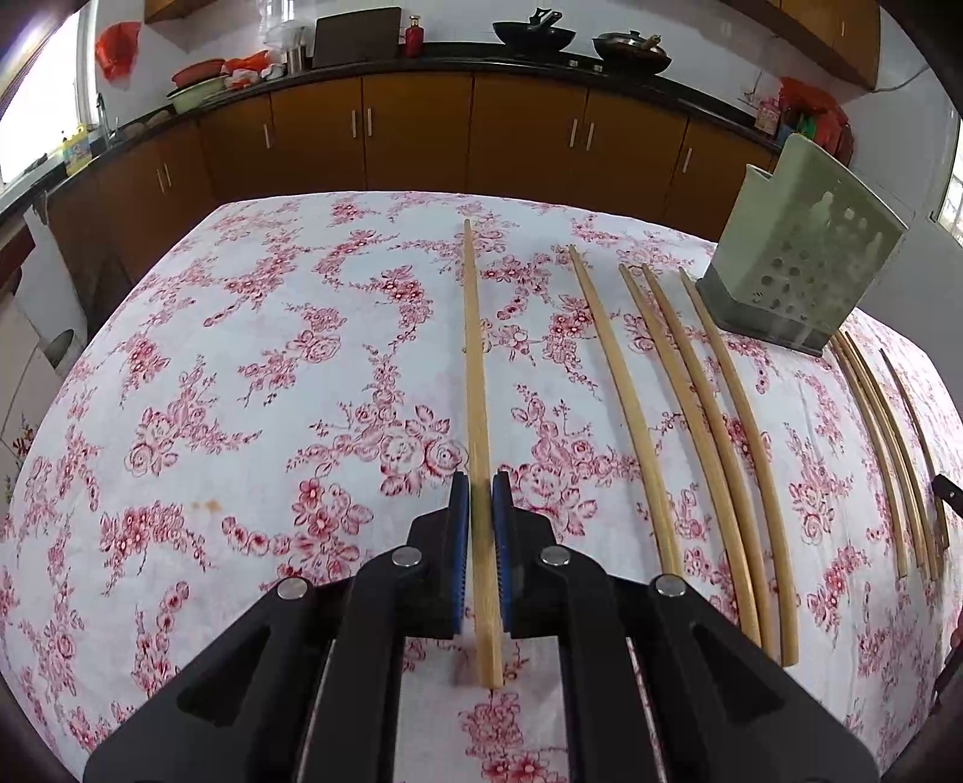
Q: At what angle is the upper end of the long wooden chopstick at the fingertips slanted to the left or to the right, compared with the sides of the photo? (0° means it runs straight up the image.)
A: 3 deg left
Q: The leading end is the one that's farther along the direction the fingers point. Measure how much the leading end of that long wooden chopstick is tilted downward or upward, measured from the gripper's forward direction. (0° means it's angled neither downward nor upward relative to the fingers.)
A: 36 deg up
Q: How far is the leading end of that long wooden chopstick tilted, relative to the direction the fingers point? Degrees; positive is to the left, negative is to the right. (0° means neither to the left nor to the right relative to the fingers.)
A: 3
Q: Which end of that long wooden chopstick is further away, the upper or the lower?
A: upper
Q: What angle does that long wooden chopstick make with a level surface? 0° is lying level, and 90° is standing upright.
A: 1 deg
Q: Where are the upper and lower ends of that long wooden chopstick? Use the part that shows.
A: (467, 219) and (491, 689)
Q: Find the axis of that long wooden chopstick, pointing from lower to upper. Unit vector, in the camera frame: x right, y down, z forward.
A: (-0.05, -0.78, 0.63)
